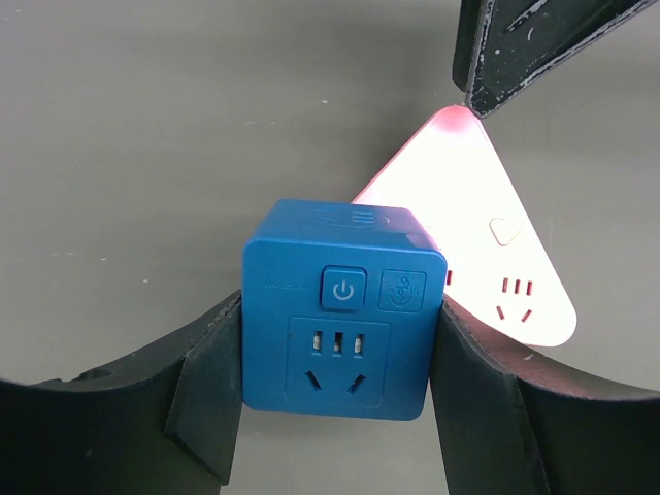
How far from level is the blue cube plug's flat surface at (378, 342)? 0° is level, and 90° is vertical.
22 degrees.
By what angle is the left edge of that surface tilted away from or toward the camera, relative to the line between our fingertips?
0 degrees.
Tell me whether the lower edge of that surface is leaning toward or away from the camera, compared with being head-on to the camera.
Away.
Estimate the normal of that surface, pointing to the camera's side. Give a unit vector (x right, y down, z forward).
(-0.03, 0.20, -0.98)
